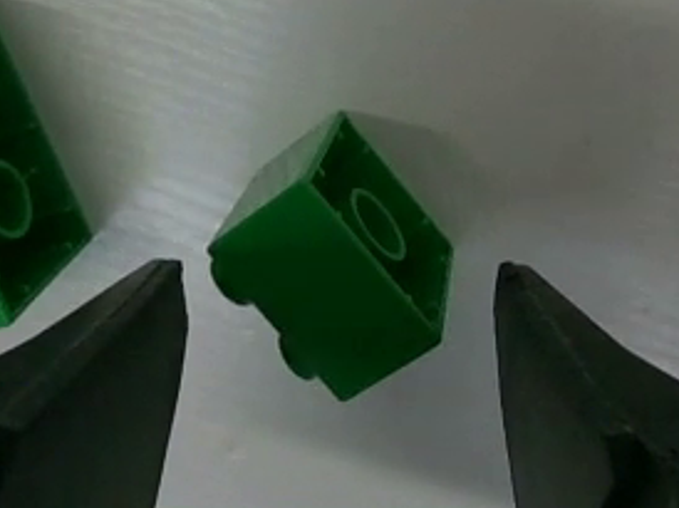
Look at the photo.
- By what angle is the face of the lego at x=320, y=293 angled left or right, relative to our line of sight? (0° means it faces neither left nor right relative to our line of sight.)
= 10 deg left
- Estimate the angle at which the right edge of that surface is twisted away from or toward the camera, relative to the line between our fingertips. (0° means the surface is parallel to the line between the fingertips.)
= 6 deg toward
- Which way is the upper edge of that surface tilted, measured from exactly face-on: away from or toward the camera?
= toward
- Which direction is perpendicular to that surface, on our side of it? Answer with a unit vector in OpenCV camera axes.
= x=-0.14, y=0.42, z=-0.90
